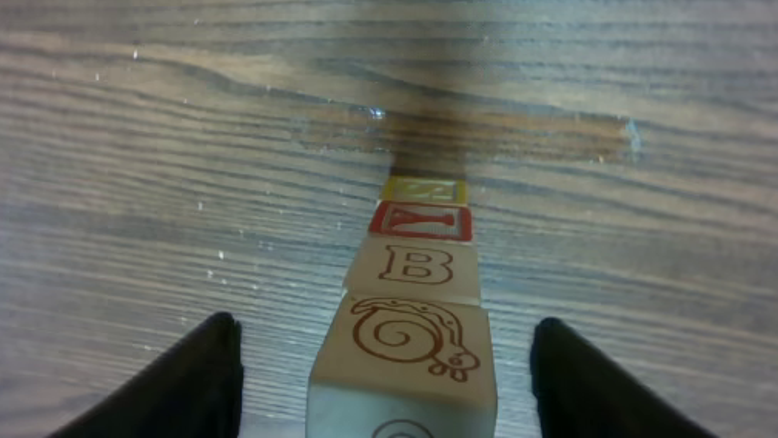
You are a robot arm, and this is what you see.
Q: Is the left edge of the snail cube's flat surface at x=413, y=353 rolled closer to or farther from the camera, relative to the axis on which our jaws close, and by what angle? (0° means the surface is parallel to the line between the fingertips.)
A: 2° closer
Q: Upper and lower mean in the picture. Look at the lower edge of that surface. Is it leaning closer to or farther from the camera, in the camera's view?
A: closer
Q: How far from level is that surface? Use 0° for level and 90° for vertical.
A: 90°
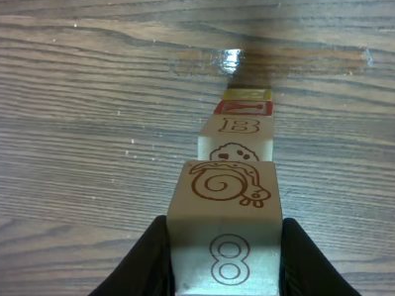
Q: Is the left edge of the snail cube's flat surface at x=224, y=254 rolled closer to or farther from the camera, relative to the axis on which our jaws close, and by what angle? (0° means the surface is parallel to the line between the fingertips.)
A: 1° farther
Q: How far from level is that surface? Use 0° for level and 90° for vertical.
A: 5°
